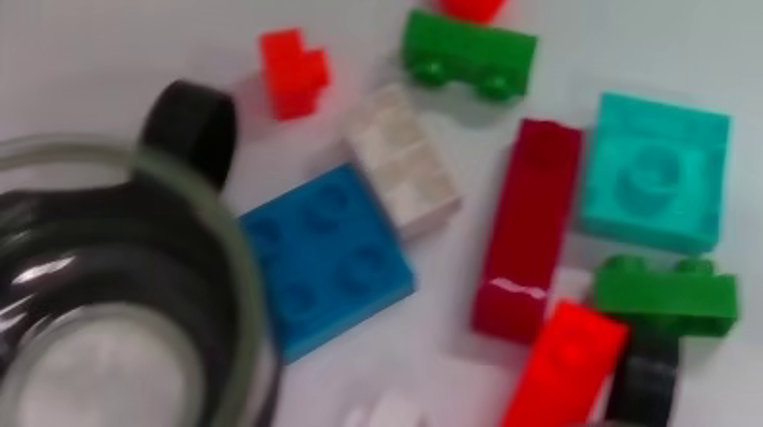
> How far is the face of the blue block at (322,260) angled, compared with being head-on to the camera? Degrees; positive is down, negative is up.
-21
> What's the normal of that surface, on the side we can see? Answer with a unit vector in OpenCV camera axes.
(0.02, -0.39, -0.92)
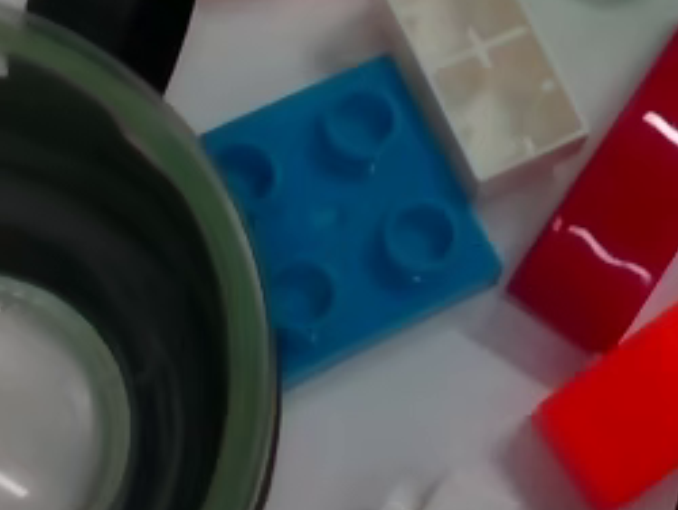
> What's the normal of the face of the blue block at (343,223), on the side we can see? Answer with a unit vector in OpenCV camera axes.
(0.07, -0.24, -0.97)
